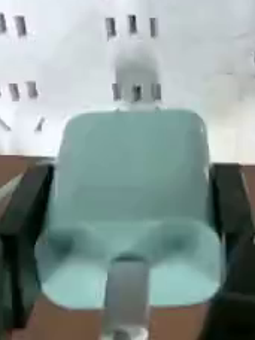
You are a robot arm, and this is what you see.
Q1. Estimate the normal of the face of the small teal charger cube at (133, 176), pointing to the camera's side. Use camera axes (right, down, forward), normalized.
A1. x=-0.06, y=-0.74, z=-0.68

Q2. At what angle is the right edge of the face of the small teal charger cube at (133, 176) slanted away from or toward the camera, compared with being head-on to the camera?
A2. toward the camera by 4 degrees

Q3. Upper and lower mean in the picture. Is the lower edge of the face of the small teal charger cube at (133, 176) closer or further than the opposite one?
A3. closer

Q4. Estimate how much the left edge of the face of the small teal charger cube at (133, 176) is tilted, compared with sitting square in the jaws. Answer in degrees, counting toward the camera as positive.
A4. -1

